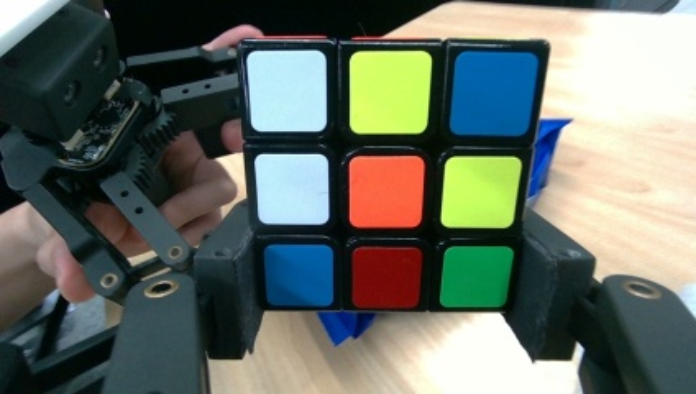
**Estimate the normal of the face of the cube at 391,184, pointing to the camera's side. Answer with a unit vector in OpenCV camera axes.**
(0.00, 0.30, -0.95)

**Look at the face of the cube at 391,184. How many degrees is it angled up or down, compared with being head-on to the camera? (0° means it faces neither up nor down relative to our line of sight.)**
down by 15°

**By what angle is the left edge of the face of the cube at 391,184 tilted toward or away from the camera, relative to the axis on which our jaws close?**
away from the camera by 1°

